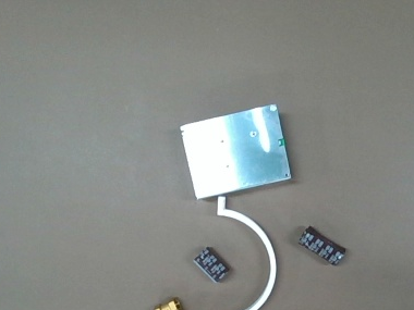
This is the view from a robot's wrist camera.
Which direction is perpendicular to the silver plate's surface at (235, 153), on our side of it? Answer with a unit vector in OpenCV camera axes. (-0.13, -0.09, -0.99)
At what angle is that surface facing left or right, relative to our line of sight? left by 3 degrees
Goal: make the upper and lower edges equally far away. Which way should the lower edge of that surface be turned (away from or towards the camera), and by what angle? turn it away from the camera by 6 degrees
